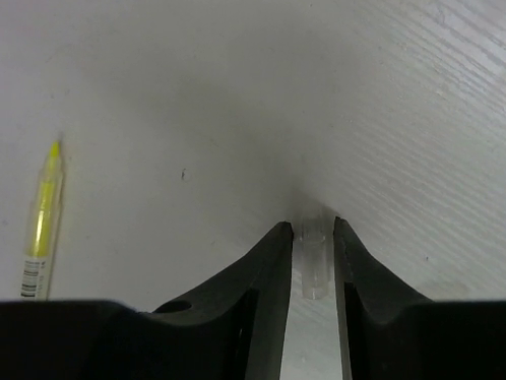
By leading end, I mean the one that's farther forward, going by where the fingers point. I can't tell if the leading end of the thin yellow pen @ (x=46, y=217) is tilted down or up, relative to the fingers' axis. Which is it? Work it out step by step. Ends: upper (x=57, y=140); lower (x=34, y=299)
Axis, lower to upper (right, down, forward): (0.27, -0.90, -0.35)
Fingers: (0.11, -0.79, 0.61)
Result: Up
